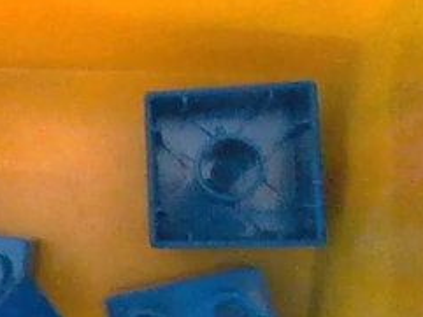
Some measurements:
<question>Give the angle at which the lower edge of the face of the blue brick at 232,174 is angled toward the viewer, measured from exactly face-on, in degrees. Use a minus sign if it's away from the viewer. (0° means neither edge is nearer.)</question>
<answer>1</answer>
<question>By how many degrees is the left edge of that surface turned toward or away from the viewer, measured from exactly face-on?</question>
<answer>4 degrees toward</answer>
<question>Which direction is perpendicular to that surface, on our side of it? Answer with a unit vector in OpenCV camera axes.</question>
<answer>x=0.04, y=-0.04, z=-1.00</answer>
